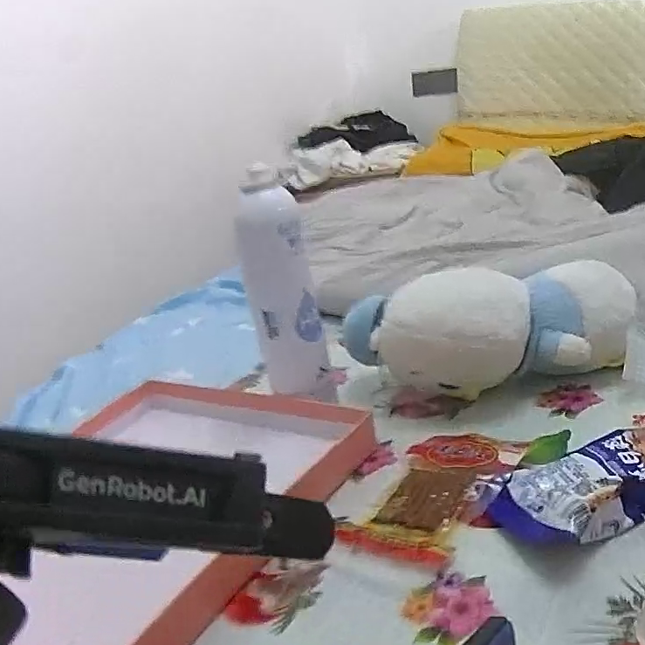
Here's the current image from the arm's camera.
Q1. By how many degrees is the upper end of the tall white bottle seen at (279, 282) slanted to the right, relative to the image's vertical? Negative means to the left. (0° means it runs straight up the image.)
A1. -11

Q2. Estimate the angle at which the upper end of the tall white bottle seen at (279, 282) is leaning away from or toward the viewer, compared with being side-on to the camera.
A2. toward by 12 degrees

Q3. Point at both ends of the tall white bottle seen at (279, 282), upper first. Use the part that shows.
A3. (259, 163) and (306, 400)

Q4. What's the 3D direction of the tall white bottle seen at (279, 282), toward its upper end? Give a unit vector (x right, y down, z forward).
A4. x=-0.22, y=-0.94, z=-0.28

